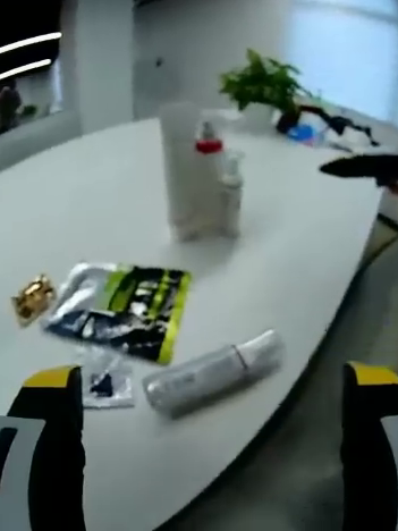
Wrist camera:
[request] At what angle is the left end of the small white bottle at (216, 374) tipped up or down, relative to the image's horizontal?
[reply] Down by 23 degrees.
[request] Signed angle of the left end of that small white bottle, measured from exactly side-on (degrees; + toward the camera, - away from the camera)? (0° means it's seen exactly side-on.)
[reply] 15
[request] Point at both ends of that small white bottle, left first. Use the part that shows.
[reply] (148, 400) and (282, 342)
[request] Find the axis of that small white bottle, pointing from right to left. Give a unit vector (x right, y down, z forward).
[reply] x=-0.91, y=0.27, z=-0.32
